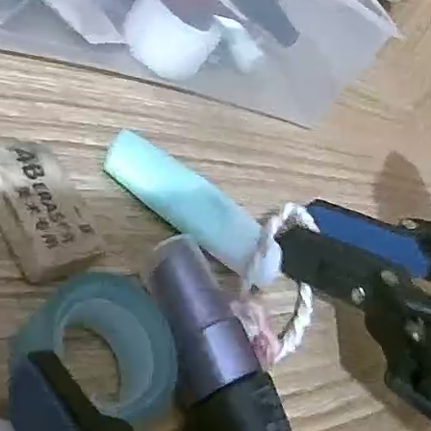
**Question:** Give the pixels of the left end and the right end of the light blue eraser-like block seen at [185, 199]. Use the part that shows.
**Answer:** [110, 146] and [257, 255]

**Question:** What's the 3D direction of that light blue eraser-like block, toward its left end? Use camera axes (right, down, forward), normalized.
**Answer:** (-0.81, -0.56, -0.18)

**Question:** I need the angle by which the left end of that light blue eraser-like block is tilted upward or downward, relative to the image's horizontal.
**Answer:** Up by 36°

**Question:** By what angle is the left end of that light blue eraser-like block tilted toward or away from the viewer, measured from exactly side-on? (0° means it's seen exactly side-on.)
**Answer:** Toward by 7°

